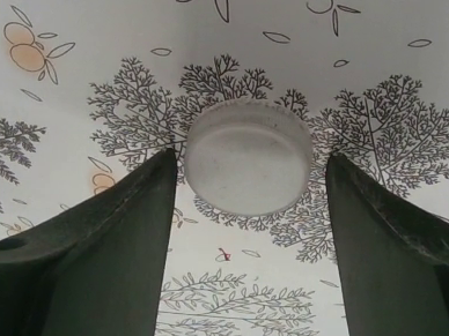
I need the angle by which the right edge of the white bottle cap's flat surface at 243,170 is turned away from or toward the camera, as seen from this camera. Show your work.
Normal (right, down, forward): x=-0.12, y=0.63, z=-0.76
Result: toward the camera by 6 degrees

